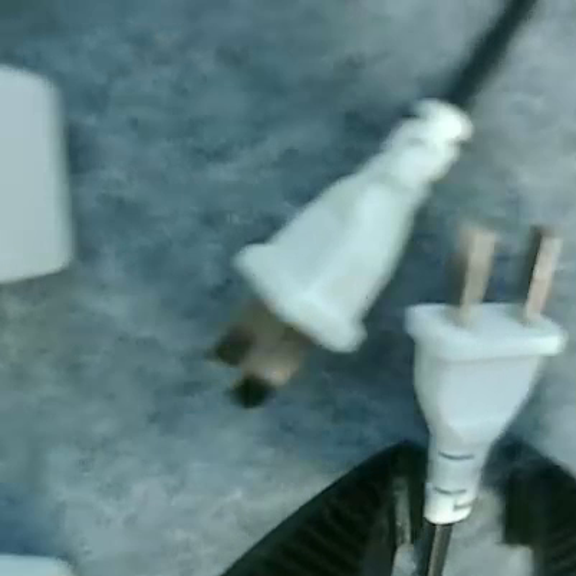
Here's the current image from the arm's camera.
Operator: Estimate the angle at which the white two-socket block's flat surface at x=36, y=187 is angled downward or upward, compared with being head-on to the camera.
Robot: Down by 3 deg.
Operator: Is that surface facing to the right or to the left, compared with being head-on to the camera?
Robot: Right.
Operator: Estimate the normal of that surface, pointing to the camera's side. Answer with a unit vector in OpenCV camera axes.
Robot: x=0.96, y=0.08, z=-0.28
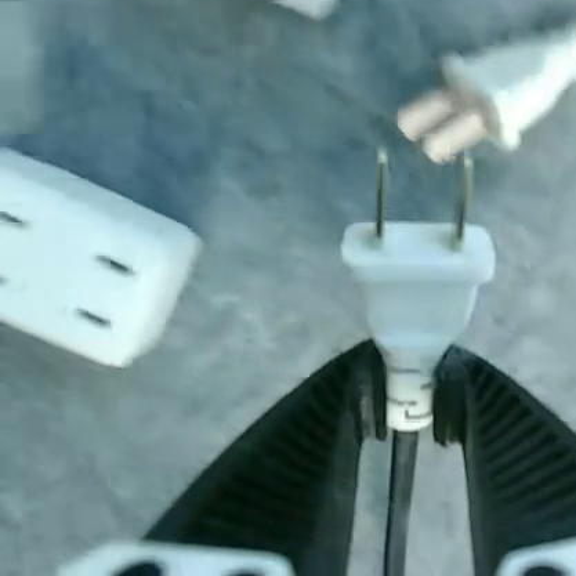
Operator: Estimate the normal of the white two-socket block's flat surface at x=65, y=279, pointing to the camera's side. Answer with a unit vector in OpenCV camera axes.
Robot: x=-0.11, y=0.29, z=-0.95
